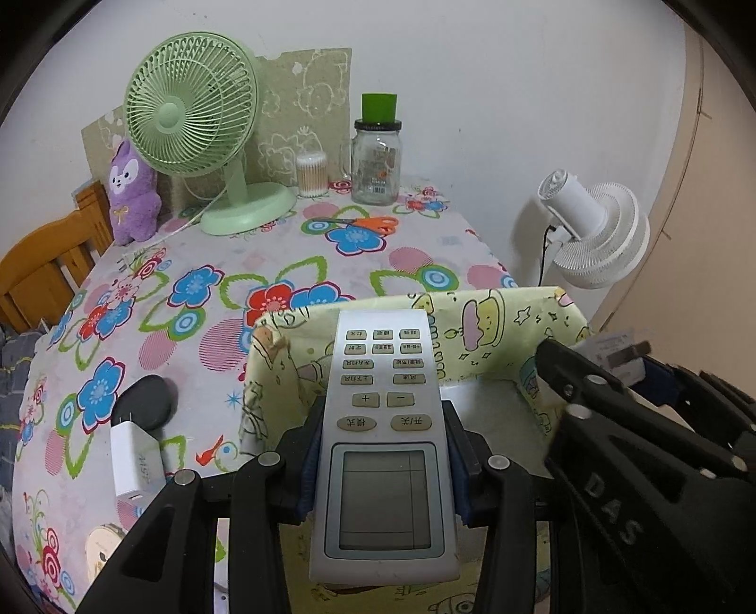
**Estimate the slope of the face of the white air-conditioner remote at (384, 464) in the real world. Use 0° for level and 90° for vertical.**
7 degrees.

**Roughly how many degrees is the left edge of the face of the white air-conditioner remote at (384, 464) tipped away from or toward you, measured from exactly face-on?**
Away by 1 degree.

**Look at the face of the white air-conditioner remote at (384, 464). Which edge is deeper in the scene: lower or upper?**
Upper.

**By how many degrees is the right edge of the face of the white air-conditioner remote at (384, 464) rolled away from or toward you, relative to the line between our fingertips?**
Toward by 2 degrees.

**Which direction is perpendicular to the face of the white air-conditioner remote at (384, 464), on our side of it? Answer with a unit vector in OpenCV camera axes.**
(-0.03, -0.78, -0.63)

